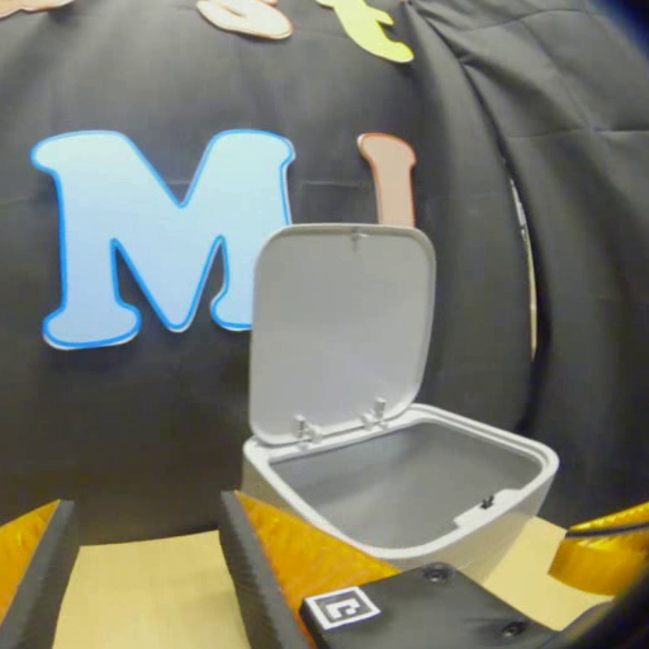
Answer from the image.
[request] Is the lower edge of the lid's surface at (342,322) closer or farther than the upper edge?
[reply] Farther
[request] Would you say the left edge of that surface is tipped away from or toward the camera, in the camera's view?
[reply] Toward the camera
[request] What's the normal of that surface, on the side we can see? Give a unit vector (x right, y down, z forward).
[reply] x=0.60, y=0.19, z=-0.78
